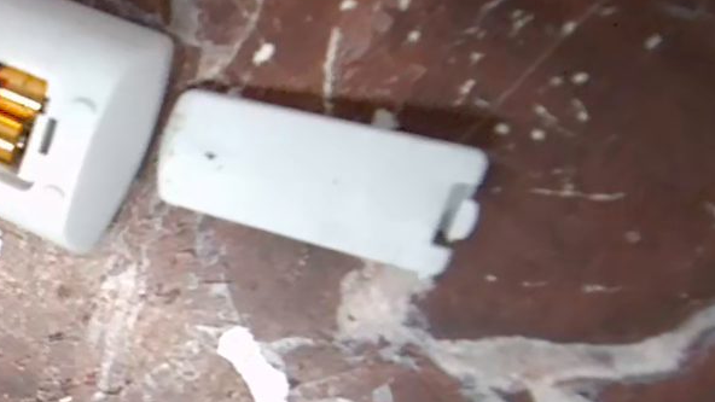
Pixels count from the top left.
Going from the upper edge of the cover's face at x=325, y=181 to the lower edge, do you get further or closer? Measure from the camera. further
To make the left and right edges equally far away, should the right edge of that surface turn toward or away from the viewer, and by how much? turn it away from the viewer by 7 degrees
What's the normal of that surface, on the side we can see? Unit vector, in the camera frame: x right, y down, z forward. [-0.10, 0.19, -0.98]
